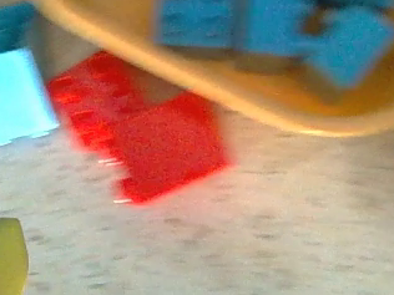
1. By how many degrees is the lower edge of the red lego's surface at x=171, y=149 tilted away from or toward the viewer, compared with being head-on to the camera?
6° toward
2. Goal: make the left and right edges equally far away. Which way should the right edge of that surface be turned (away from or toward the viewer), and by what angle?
Turn it 5° away from the viewer
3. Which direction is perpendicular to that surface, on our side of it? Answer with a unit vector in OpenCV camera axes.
(-0.04, -0.11, -0.99)
